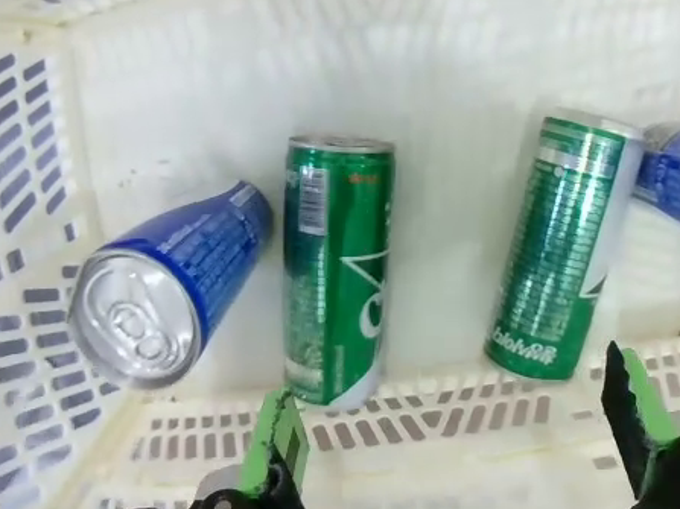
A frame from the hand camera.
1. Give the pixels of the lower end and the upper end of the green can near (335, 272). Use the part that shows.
(330, 409) and (344, 137)
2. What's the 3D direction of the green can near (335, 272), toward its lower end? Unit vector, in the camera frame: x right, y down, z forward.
[-0.05, 0.94, 0.33]
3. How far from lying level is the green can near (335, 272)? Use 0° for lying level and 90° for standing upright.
2°
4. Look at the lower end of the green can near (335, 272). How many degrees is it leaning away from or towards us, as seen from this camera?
22° away from us
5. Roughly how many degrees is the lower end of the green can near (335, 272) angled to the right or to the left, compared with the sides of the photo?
3° to the left
